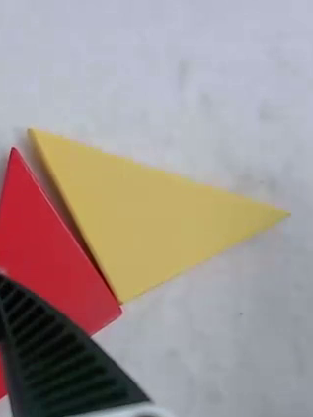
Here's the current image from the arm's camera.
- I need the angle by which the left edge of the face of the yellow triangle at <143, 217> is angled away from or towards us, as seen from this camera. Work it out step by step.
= Normal (right, down, forward): (0.34, -0.10, -0.94)
Result: Towards us by 18°.
